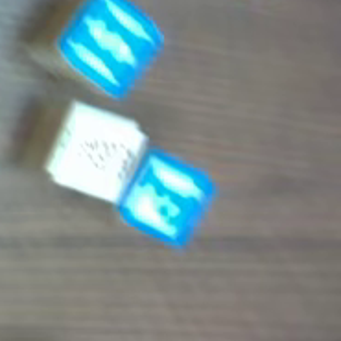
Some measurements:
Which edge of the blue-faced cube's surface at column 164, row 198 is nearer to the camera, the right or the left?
Left
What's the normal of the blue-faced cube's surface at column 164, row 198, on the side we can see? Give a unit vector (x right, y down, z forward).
[0.59, 0.27, -0.76]
